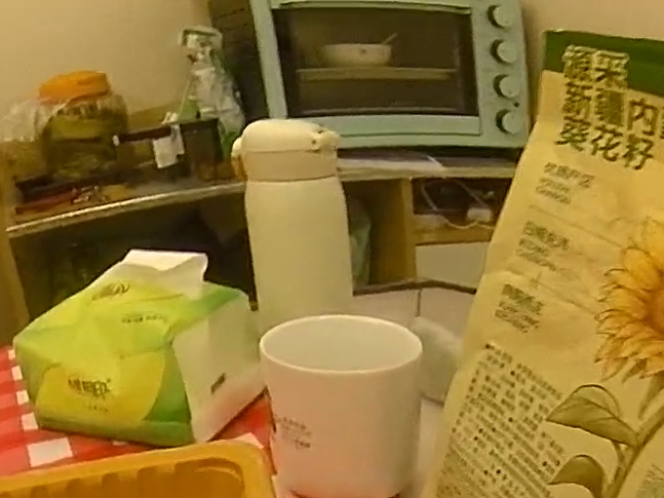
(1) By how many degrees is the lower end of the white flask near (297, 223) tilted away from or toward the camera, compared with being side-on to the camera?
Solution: Away from the camera by 9°.
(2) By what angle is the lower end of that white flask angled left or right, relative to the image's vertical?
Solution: Right by 6°.
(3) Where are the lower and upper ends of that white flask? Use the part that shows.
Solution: (307, 329) and (284, 119)
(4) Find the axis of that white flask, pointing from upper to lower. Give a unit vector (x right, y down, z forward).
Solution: (0.05, 0.98, 0.19)
